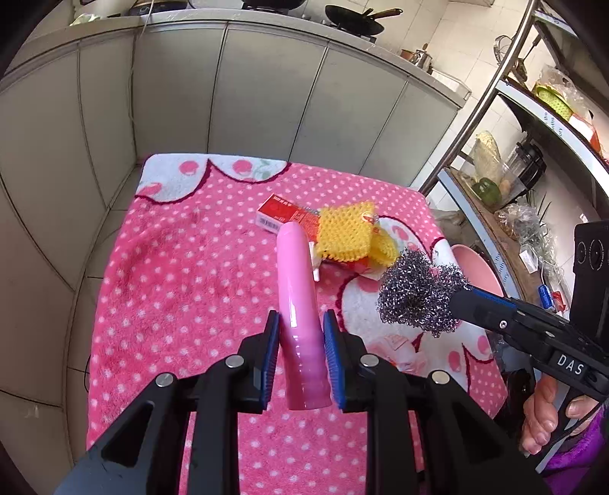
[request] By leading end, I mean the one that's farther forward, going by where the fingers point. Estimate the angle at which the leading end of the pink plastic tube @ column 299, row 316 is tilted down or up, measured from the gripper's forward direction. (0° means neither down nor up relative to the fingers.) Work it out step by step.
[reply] Ends: upper column 290, row 222; lower column 310, row 409
Axis, lower to upper (right, down, forward): (-0.11, -0.84, 0.53)
Fingers: (-0.02, -0.22, 0.98)
Result: Up by 45 degrees.
